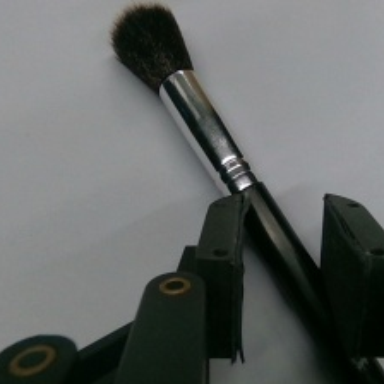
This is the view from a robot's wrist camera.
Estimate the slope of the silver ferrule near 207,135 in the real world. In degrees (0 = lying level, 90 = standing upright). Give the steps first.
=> Ends: upper 170,76; lower 242,190
Axis, lower to upper (right, down, forward): x=-0.48, y=-0.81, z=0.33
Up: x=-0.08, y=-0.41, z=-0.91
Result: 4 degrees
